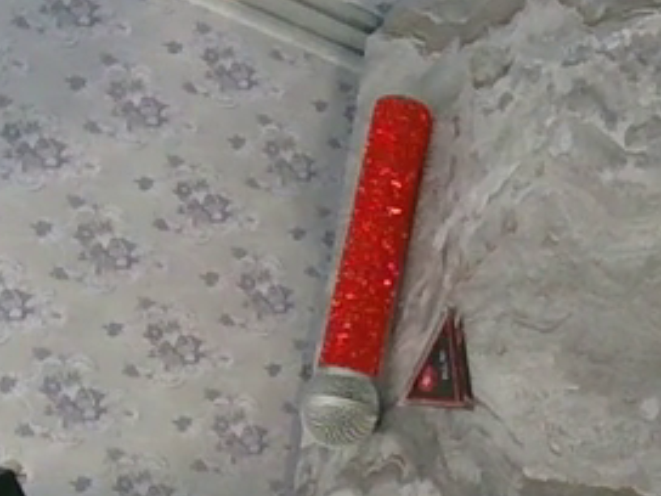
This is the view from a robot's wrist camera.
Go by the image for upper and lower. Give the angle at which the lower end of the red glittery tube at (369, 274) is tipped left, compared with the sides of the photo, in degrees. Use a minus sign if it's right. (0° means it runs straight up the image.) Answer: 11
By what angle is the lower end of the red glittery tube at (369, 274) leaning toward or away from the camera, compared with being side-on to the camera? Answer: Toward by 18 deg
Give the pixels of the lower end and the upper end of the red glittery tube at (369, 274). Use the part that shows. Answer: (336, 444) and (403, 97)
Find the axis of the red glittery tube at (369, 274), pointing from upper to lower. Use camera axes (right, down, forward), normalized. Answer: (-0.19, 0.93, -0.32)
